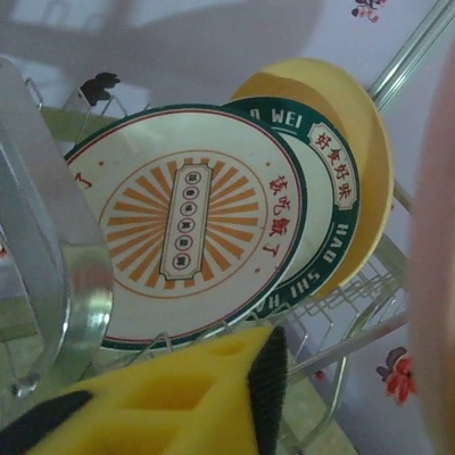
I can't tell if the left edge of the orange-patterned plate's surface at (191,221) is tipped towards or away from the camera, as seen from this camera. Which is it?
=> away from the camera
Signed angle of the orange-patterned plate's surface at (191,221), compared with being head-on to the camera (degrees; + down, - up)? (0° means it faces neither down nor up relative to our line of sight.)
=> -29
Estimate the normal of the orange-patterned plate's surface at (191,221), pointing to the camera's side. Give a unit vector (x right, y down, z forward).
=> (-0.22, -0.45, -0.87)
